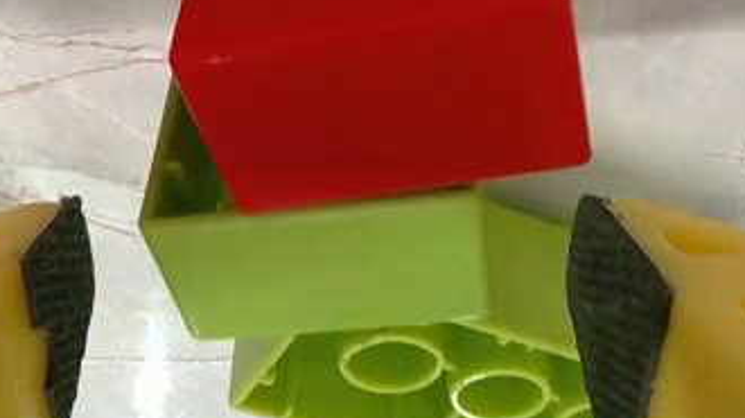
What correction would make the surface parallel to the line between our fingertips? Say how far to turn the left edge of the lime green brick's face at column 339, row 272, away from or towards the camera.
turn it towards the camera by 1 degree
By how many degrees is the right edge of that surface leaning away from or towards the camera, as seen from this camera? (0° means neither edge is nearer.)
0 degrees
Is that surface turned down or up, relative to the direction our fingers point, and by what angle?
down by 6 degrees
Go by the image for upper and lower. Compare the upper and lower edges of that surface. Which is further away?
the lower edge
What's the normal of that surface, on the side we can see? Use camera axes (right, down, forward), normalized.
(0.03, 0.78, -0.63)
